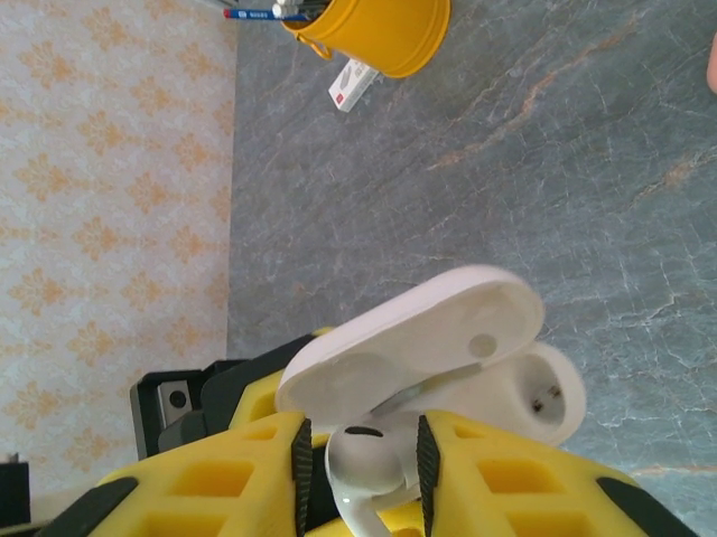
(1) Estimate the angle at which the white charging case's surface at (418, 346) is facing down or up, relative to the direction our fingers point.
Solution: 5° down
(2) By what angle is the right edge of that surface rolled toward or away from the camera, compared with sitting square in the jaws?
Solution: 1° away
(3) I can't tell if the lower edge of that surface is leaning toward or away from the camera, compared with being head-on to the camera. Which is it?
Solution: Away
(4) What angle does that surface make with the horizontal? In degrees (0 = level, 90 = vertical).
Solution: 55°
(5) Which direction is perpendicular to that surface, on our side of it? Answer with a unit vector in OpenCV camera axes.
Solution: (0.00, 0.52, -0.85)
